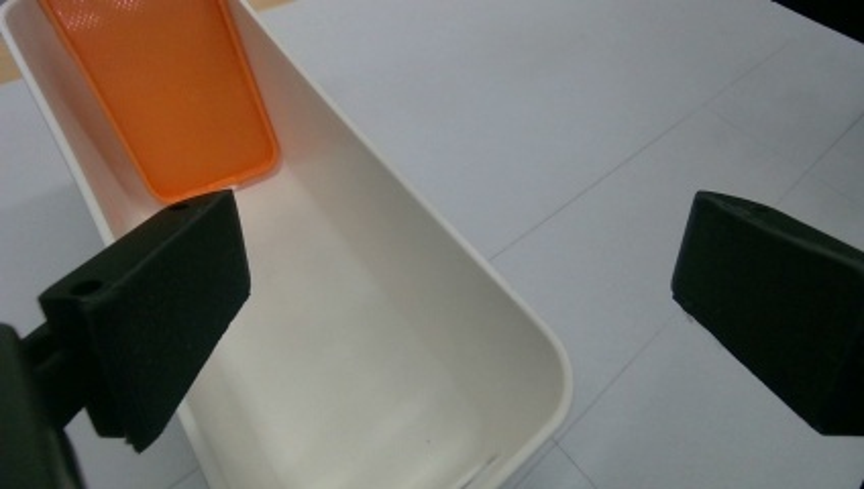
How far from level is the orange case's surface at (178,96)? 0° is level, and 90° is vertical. 60°
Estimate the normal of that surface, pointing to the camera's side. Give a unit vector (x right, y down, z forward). [0.52, 0.37, -0.77]
